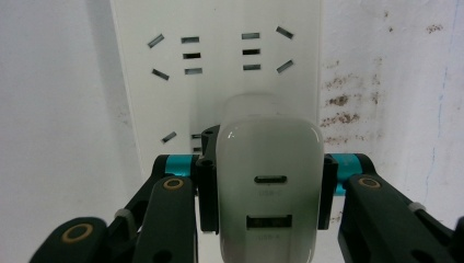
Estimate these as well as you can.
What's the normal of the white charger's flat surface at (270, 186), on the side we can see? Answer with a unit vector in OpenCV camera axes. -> (-0.01, 0.25, -0.97)
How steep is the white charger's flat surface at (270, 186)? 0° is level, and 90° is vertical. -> 2°.
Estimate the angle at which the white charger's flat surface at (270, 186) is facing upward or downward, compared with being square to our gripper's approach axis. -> Up by 3°.
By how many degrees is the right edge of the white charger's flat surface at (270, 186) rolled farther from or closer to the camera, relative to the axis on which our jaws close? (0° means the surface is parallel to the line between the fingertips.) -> Closer by 1°.
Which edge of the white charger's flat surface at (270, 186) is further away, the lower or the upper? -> Lower.
